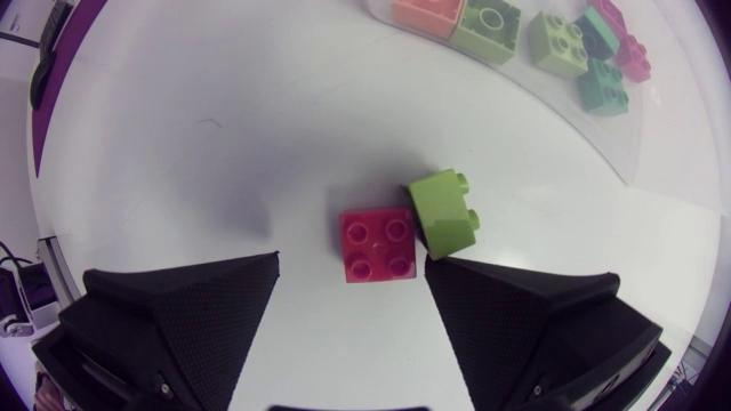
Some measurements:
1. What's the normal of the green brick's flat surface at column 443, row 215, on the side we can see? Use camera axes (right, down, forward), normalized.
x=-0.04, y=0.09, z=-0.99
